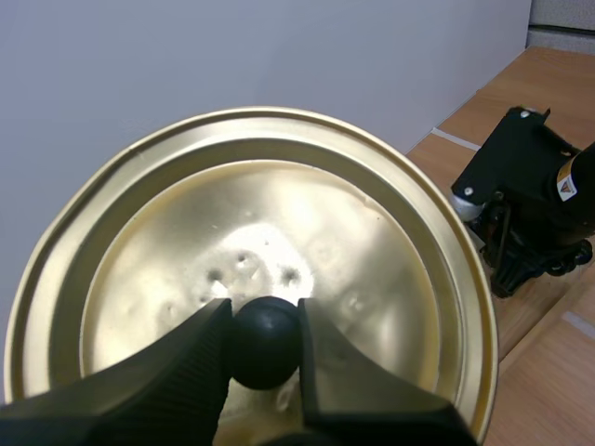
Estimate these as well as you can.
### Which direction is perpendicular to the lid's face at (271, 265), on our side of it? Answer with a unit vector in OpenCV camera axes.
x=0.00, y=-0.18, z=-0.98

